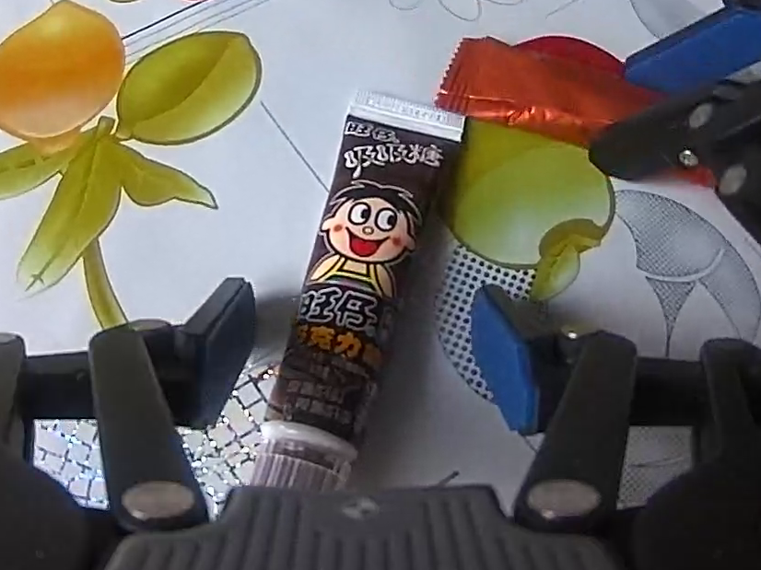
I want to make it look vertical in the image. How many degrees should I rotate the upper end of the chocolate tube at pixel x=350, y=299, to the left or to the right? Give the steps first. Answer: Ends: upper x=410, y=101; lower x=288, y=495
Result: turn it 17 deg to the left
